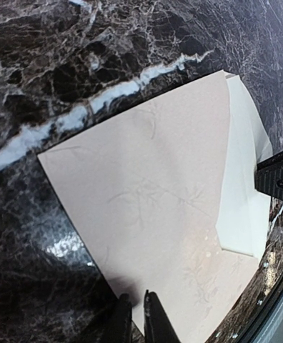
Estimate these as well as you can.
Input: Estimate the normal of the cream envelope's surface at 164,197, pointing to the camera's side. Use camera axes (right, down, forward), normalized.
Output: (0.64, 0.04, -0.77)
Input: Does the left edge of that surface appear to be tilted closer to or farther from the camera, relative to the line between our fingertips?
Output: closer
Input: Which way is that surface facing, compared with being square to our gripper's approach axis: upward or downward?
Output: up
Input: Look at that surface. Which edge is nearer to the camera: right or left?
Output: left
